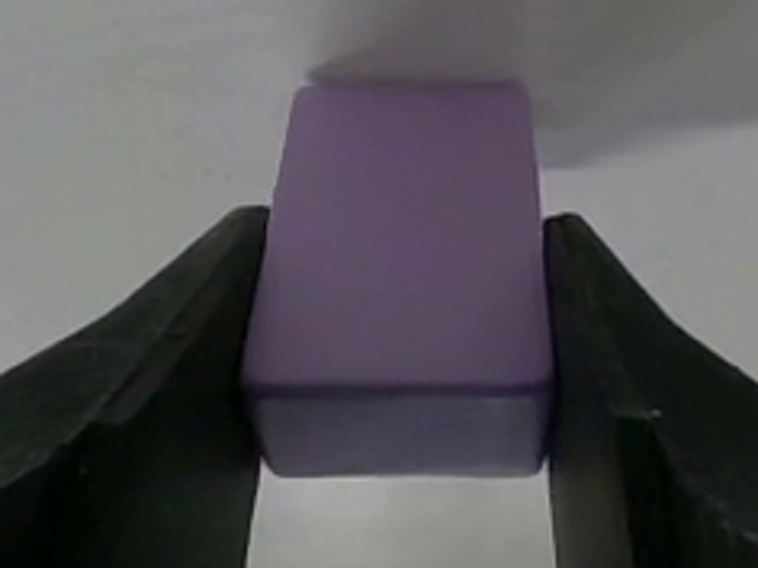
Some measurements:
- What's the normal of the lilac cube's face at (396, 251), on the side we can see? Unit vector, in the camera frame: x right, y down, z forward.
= (-0.04, -0.69, -0.72)
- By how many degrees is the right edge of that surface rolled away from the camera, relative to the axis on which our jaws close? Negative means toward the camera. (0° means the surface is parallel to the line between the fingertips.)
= 0
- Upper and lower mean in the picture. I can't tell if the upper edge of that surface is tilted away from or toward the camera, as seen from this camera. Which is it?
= away
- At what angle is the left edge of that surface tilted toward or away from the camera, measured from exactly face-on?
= 2 degrees away
